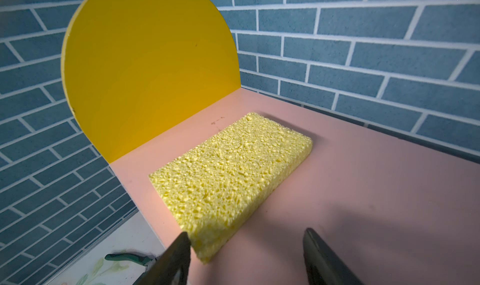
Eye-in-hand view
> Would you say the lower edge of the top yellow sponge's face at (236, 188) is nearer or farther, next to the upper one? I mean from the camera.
Nearer
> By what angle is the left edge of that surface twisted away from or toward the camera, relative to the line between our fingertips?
5° away
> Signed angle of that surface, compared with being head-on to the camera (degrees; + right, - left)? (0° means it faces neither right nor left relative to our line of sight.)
-8
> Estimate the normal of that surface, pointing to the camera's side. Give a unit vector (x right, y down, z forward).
x=-0.09, y=-0.75, z=-0.66
